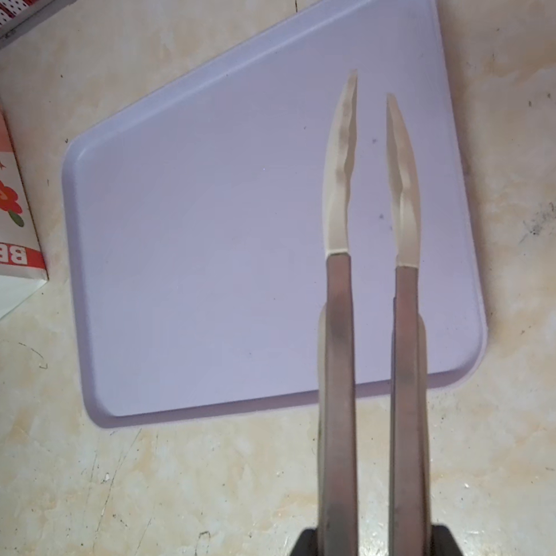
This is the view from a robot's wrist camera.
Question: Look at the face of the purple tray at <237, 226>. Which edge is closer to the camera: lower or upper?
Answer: Lower

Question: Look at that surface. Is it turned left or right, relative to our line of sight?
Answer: Left

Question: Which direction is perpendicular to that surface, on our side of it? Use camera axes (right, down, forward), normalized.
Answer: x=-0.56, y=-0.11, z=-0.82

